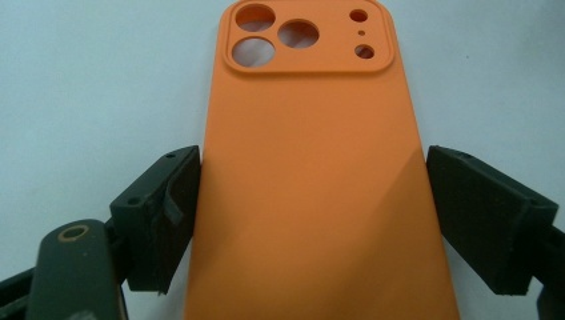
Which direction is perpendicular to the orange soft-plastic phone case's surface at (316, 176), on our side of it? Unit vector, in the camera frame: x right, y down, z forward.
x=-0.01, y=-0.39, z=-0.92
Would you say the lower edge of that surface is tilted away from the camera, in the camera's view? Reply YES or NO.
NO
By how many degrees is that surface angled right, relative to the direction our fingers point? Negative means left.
-1
